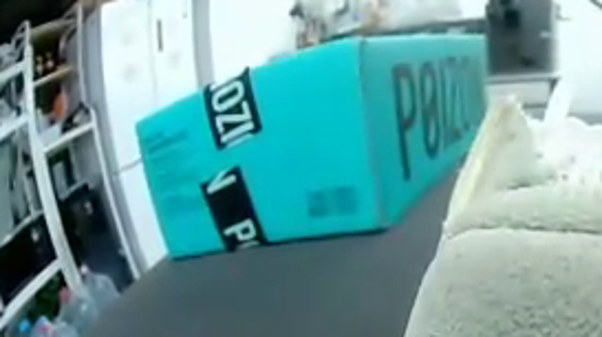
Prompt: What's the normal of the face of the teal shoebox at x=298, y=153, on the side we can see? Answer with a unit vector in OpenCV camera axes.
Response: (-0.50, 0.30, -0.82)

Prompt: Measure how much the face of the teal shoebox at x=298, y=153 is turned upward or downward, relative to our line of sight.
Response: 18° down

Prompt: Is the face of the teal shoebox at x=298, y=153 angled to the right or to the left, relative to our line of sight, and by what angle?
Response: 31° left

